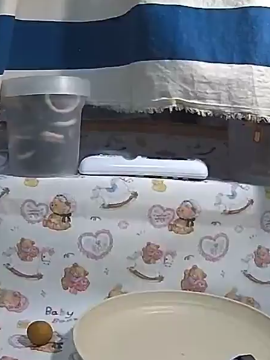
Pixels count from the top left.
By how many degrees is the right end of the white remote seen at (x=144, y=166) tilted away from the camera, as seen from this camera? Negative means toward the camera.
0

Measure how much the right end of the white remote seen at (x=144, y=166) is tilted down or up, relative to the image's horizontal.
3 degrees down.

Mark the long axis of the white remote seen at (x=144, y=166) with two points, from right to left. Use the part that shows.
(x=208, y=171) and (x=79, y=164)

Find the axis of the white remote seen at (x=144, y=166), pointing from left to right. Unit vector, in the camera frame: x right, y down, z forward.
x=1.00, y=0.04, z=-0.02

